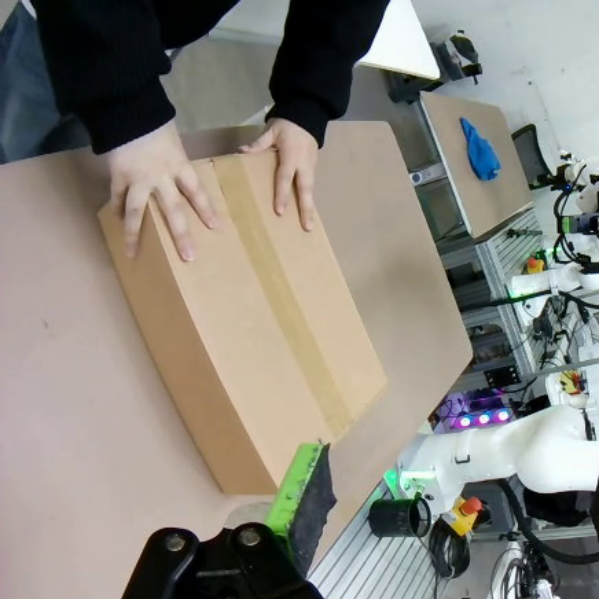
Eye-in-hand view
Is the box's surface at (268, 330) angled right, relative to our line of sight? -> Yes.
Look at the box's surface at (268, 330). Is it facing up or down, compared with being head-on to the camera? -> Up.
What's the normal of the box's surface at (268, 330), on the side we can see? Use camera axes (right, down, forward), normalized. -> (0.70, -0.25, -0.67)
